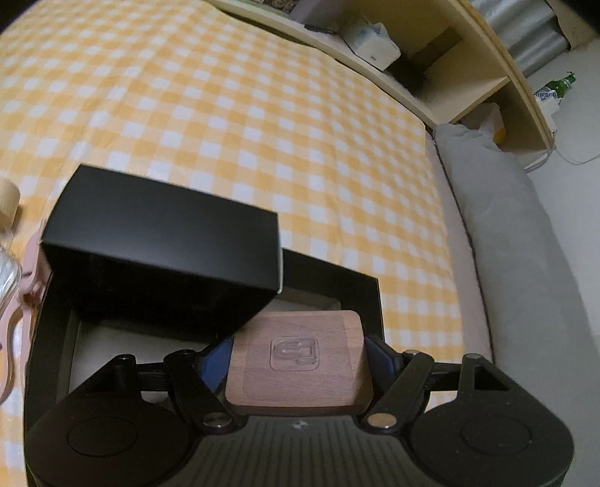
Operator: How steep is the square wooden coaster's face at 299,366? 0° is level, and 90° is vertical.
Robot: 40 deg
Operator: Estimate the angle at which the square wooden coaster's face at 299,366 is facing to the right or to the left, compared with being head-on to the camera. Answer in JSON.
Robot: {"direction": "left", "degrees": 2}
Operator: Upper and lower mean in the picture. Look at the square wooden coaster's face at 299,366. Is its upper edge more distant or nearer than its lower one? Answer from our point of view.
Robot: more distant
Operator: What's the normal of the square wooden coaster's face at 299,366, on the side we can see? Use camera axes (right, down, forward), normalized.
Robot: (-0.03, -0.74, -0.67)
